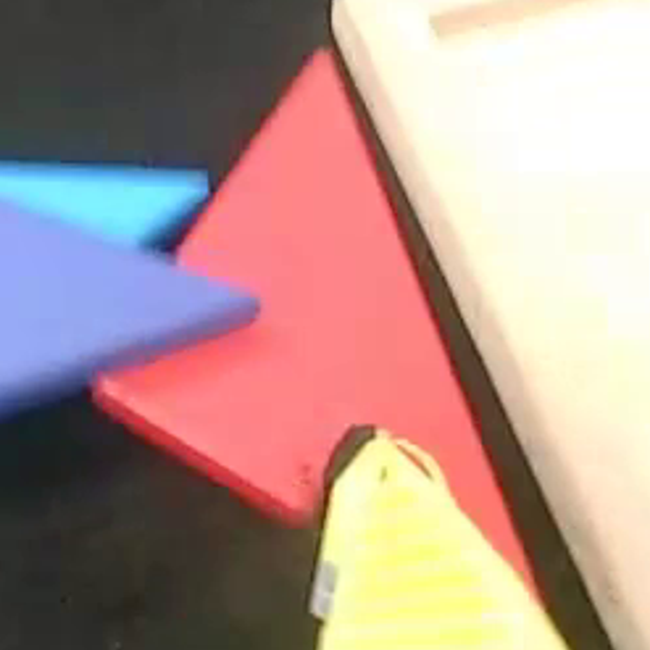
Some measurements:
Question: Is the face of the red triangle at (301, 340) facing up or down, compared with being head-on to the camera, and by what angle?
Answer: 28 deg up

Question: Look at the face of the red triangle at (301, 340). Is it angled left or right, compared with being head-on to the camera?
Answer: right

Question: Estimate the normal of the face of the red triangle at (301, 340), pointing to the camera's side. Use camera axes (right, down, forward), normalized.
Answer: [0.26, -0.47, -0.84]

